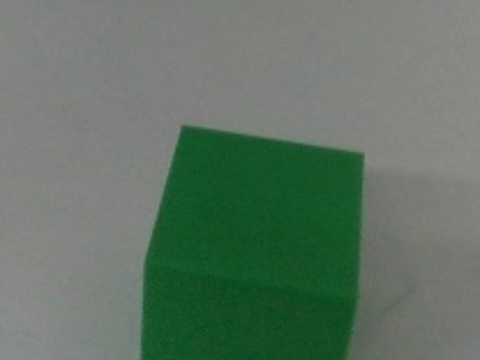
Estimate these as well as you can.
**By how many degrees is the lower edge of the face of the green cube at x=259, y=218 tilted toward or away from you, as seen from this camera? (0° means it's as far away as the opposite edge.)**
toward me by 45°

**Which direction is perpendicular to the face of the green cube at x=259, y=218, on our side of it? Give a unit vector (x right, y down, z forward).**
x=0.08, y=-0.72, z=-0.69

